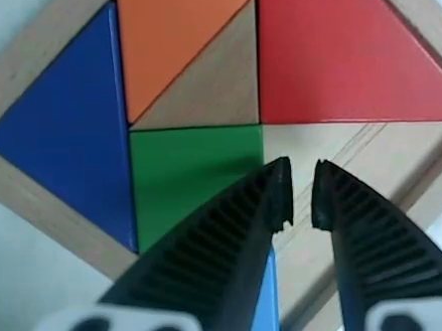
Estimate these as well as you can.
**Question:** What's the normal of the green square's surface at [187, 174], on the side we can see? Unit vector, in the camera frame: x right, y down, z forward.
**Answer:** [-0.03, 0.27, -0.96]

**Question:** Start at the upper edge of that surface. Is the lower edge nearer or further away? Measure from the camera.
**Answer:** Further away.

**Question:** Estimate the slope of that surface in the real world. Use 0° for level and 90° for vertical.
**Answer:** 4 degrees.

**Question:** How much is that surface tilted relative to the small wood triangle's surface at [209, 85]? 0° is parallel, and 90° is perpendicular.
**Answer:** 3 degrees.

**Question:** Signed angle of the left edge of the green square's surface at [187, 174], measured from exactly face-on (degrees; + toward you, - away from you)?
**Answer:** -5

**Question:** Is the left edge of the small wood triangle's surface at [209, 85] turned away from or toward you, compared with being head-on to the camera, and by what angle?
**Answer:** 3 degrees away.

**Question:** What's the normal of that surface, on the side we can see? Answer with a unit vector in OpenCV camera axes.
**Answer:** [-0.03, 0.22, -0.98]

